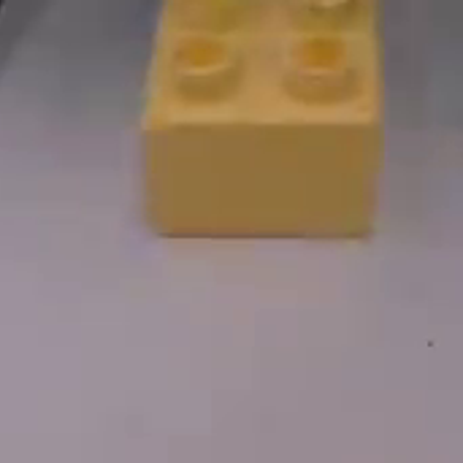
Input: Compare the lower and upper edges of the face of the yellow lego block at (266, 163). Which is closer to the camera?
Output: upper
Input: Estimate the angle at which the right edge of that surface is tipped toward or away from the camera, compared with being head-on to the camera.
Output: 4 deg toward
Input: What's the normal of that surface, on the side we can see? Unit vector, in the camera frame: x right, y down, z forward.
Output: (-0.08, 0.59, -0.80)
